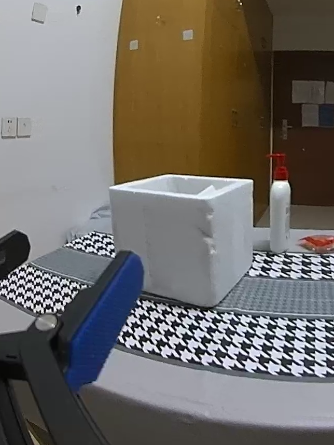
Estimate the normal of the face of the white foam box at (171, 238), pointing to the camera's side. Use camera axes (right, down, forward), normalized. (-0.52, 0.26, -0.82)
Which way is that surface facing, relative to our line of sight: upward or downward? Down.
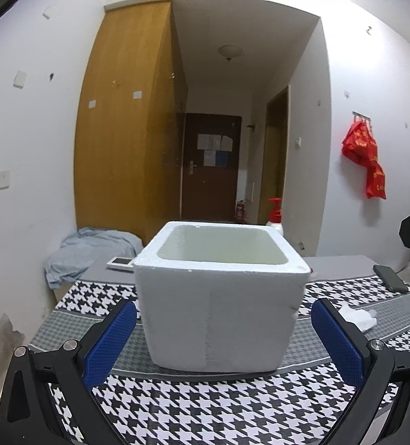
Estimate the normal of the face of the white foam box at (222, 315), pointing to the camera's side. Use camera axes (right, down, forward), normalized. (-0.05, 0.25, -0.97)
